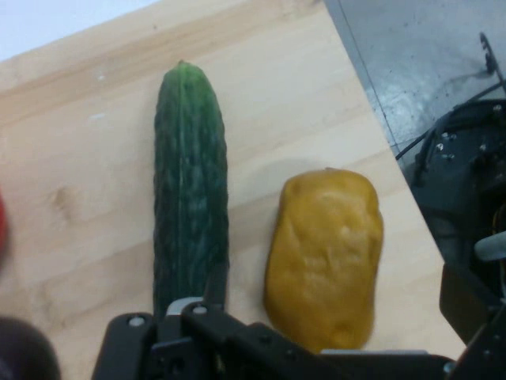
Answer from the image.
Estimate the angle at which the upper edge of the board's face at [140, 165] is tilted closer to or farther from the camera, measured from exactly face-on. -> Farther by 15 degrees.
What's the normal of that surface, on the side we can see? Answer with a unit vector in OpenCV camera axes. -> (-0.05, -0.19, -0.98)
